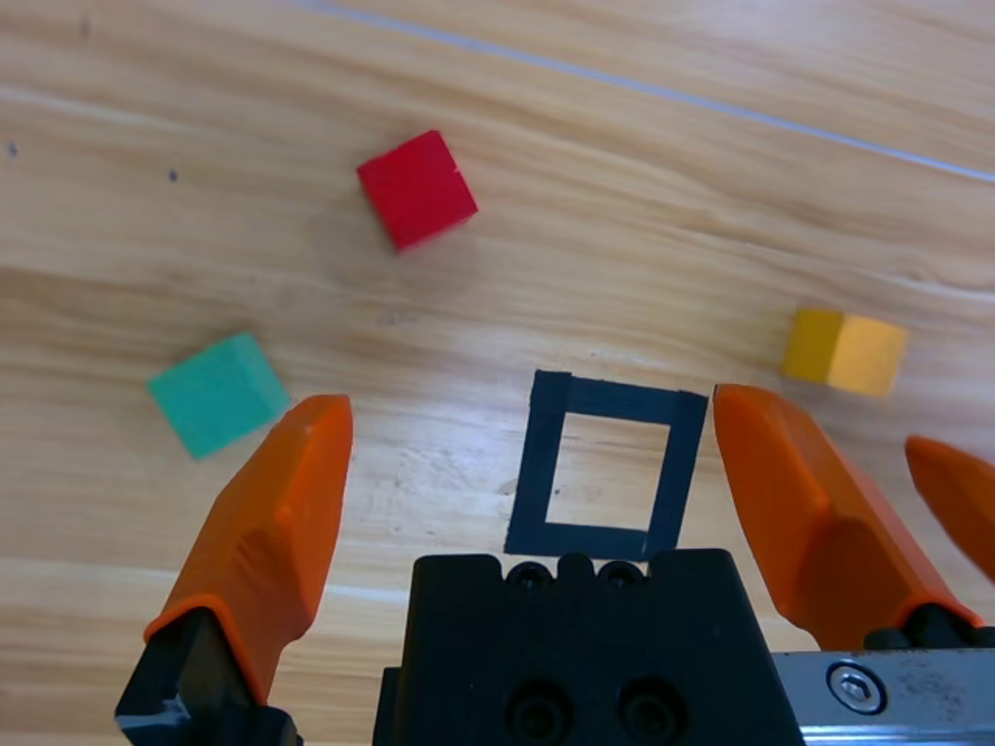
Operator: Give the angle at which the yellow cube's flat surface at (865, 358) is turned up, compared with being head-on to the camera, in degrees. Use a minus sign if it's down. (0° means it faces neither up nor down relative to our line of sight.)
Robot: -10
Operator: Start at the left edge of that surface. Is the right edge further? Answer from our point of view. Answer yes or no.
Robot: yes
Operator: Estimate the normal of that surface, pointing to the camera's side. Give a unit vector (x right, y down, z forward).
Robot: (0.16, 0.15, -0.98)
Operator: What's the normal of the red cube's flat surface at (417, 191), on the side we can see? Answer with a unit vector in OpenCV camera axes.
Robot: (0.13, 0.15, -0.98)
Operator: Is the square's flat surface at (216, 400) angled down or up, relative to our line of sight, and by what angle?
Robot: 8° down
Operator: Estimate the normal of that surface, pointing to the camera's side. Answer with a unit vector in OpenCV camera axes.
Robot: (0.17, 0.10, -0.98)
